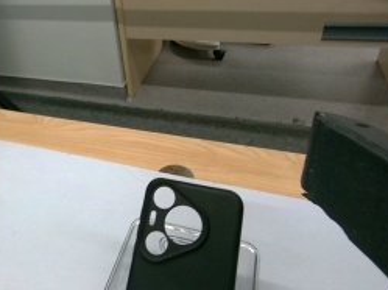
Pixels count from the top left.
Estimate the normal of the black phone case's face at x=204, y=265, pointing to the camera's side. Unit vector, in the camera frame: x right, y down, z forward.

(-0.12, -0.30, -0.95)

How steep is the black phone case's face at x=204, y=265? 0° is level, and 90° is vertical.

31 deg

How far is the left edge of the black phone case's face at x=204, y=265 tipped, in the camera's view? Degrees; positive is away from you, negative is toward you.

5

